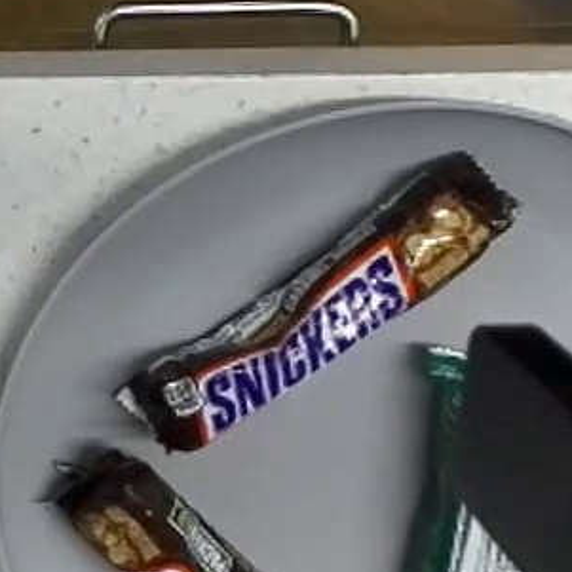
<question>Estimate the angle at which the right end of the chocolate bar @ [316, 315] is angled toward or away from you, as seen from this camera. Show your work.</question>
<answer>Ends: right [499, 183]; left [146, 437]
Axis, left to right (right, down, forward): (0.79, -0.61, 0.03)
Result: 2 degrees away from me</answer>
